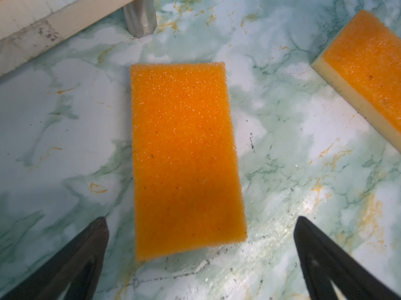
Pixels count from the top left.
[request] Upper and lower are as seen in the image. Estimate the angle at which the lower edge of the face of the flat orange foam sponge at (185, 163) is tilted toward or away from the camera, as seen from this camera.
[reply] 1 degree toward
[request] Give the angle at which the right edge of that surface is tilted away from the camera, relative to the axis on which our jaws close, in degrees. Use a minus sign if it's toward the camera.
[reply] 8
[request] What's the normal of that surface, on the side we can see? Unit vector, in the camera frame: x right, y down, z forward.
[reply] (0.15, -0.07, -0.99)
